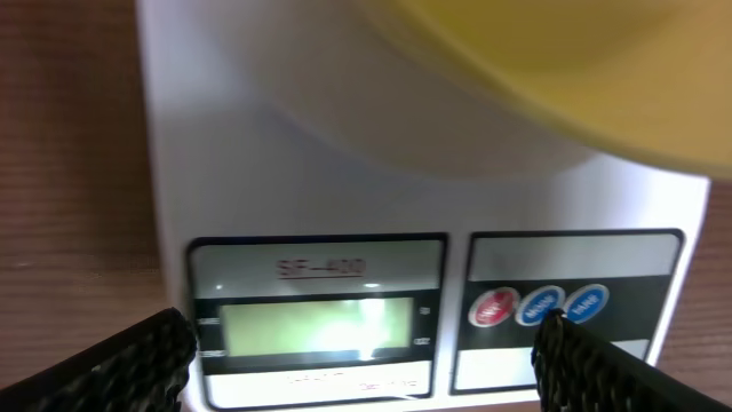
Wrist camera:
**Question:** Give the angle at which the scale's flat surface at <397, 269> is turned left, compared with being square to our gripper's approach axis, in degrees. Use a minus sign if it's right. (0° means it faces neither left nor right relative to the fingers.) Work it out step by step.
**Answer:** Normal (right, down, forward): (0.12, 0.29, -0.95)
Fingers: (0.01, -0.44, 0.90)
Result: -7

